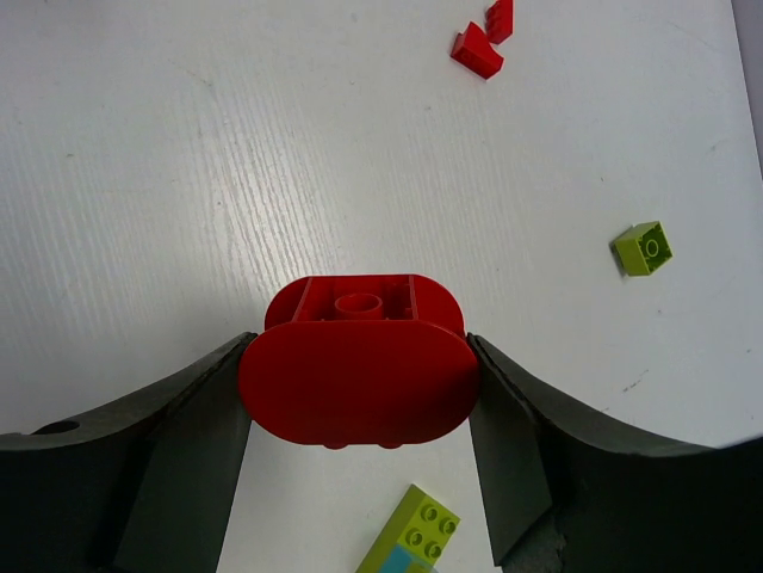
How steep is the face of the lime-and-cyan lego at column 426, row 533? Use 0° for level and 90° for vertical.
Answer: 10°.
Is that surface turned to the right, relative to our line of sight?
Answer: Yes.
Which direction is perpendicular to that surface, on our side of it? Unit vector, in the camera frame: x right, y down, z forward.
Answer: (0.33, -0.19, -0.92)
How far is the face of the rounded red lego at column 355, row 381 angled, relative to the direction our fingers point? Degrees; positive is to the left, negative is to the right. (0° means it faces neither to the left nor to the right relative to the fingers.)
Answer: -1
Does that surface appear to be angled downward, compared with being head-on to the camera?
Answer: Yes.
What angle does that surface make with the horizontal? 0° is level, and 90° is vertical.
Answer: 34°.
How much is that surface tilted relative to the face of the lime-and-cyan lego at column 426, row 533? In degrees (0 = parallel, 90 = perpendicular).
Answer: 40°.
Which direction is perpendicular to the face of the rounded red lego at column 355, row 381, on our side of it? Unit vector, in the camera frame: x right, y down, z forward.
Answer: (0.01, 0.41, -0.91)
